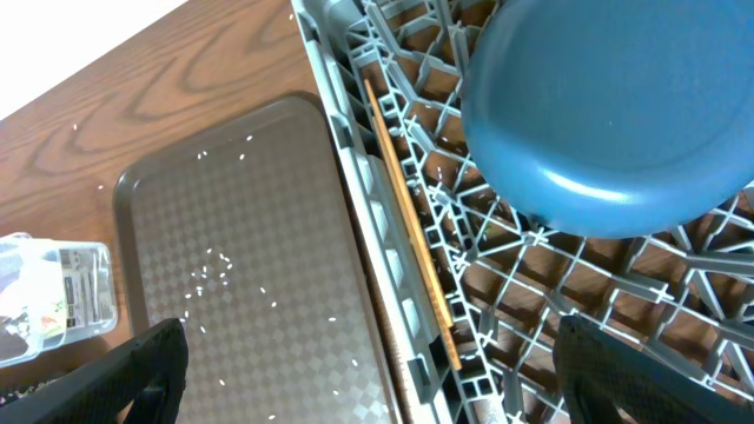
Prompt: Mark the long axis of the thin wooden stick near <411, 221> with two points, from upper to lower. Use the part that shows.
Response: <364, 79> and <460, 368>

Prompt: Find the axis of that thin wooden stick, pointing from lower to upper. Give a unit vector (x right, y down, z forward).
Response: (-0.30, -0.94, 0.18)

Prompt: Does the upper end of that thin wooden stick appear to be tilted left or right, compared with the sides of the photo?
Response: left

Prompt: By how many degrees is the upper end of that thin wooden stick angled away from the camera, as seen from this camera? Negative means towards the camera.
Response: 9

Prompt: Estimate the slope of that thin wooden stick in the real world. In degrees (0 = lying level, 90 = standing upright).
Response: 0°

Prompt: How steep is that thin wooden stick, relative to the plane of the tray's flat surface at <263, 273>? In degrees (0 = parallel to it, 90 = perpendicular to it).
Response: 1°

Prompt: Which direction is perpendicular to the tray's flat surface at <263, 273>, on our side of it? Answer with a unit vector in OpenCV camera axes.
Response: (-0.30, -0.07, -0.95)

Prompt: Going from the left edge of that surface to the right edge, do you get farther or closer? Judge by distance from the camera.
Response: closer

